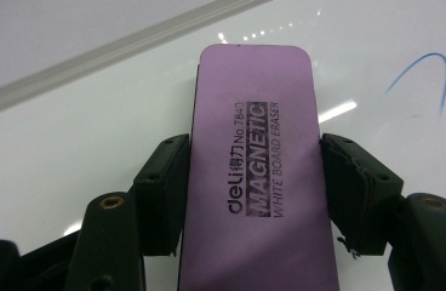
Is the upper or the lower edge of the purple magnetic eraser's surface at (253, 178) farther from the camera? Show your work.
Normal (right, down, forward): (-0.01, -0.39, -0.92)
Result: The upper edge.
